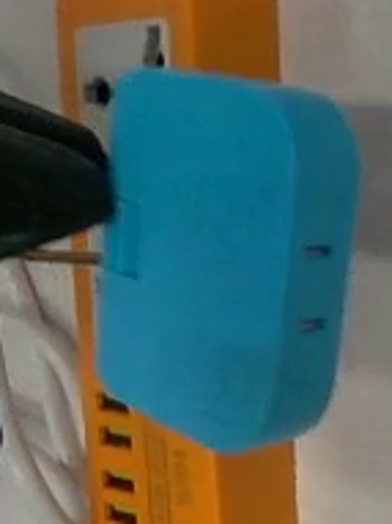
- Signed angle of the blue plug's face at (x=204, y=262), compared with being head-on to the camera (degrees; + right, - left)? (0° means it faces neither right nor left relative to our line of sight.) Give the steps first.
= Normal (right, down, forward): (-0.75, 0.04, -0.66)
Result: -48
